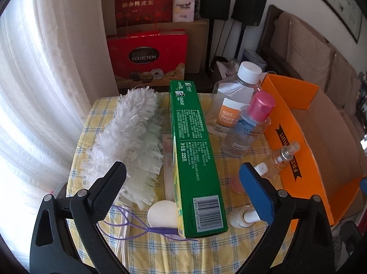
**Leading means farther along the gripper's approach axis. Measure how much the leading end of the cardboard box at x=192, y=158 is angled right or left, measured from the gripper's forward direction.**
left by 6°

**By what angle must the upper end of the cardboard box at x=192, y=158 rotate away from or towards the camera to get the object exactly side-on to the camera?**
turn it towards the camera by 36°

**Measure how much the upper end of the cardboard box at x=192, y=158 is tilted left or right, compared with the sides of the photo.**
left by 8°

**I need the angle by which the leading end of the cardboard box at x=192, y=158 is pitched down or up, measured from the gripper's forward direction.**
up by 35°

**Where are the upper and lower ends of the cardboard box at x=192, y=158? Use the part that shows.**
x=180, y=79 and x=203, y=236

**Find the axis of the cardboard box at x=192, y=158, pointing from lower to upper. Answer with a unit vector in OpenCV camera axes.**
(-0.10, -0.82, 0.57)

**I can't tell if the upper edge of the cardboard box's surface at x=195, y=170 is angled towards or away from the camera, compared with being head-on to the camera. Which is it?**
away from the camera

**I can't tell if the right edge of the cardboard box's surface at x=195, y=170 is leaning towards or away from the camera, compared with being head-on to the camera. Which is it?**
away from the camera

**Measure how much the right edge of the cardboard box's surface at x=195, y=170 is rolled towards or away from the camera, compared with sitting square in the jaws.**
away from the camera by 4°

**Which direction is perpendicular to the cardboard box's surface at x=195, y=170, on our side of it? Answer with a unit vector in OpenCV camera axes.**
(0.09, -0.57, -0.81)

